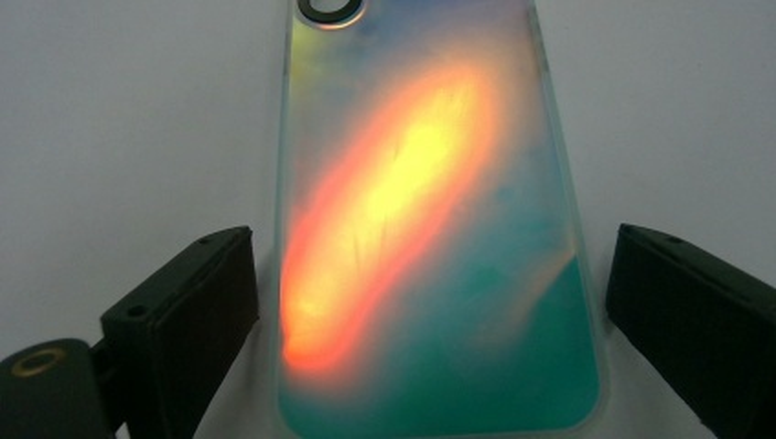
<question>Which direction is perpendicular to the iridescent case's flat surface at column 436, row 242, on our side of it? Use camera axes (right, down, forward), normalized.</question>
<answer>[0.01, -0.26, -0.97]</answer>
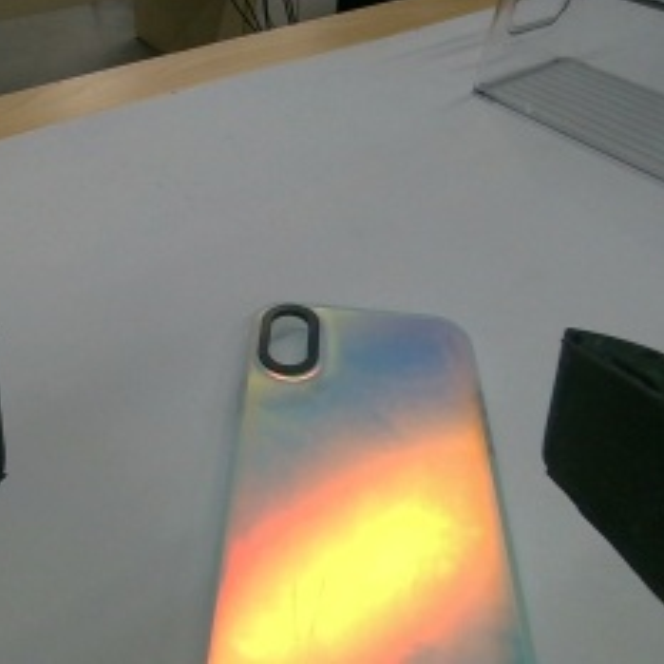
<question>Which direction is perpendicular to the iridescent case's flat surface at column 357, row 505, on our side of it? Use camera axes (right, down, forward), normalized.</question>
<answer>[0.13, -0.71, -0.69]</answer>
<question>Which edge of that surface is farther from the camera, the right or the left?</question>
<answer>Right</answer>
